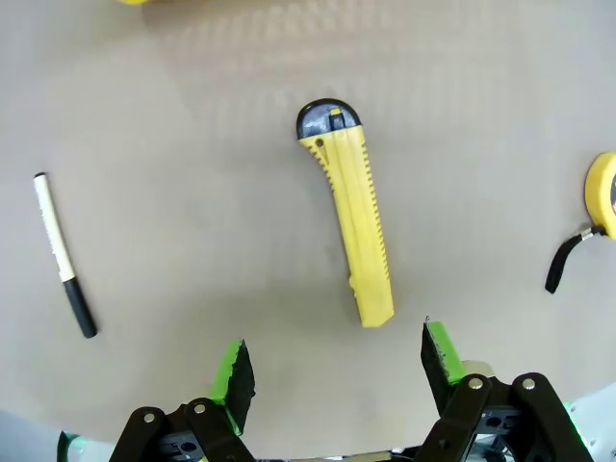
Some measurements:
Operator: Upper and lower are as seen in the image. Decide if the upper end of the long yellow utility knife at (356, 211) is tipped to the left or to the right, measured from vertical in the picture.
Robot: left
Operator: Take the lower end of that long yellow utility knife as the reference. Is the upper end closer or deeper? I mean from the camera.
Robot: closer
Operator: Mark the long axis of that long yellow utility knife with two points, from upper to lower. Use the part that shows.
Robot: (325, 98) and (383, 325)
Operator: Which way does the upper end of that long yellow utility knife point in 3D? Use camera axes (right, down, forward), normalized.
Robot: (-0.27, -0.94, -0.22)
